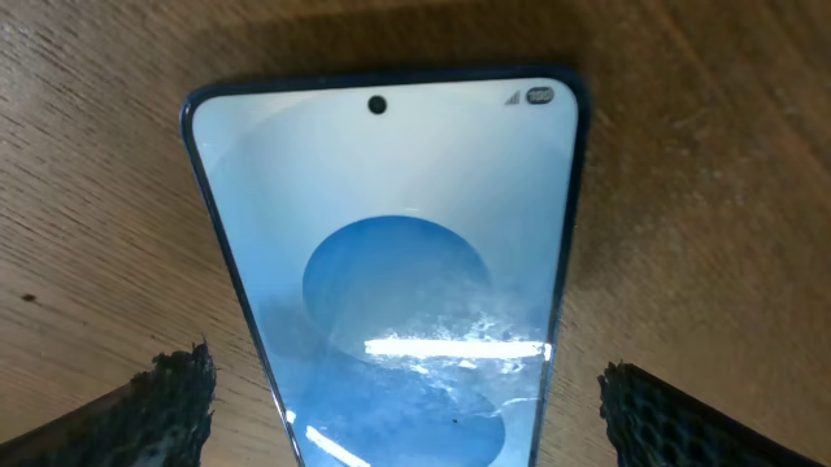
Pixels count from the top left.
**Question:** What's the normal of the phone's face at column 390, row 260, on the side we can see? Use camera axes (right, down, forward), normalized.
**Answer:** x=-0.02, y=0.50, z=-0.86

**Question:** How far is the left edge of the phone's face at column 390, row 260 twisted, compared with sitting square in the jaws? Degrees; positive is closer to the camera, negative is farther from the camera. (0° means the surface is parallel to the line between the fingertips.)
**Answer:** -1

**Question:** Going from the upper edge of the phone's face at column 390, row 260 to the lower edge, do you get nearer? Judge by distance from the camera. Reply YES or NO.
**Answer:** NO

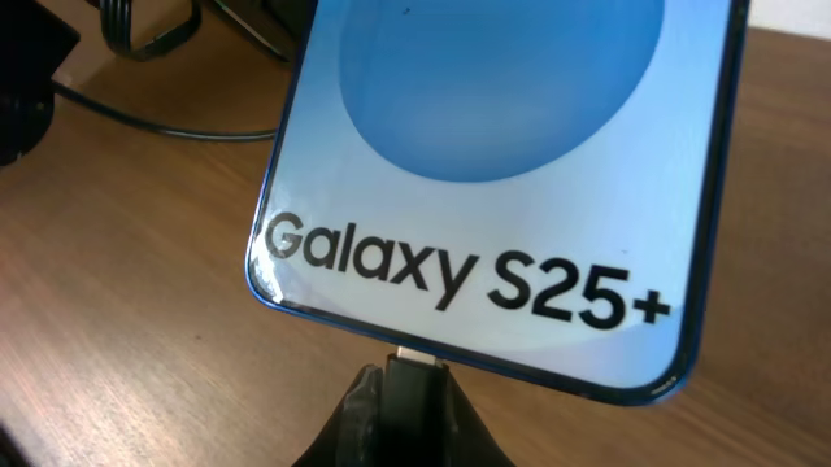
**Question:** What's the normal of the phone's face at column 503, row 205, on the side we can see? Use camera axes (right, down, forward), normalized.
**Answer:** x=-0.23, y=-0.17, z=-0.96

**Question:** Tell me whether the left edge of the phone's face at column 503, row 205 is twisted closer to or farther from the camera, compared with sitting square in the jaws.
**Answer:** farther

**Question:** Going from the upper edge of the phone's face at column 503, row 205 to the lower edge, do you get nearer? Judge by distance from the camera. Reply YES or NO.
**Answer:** YES

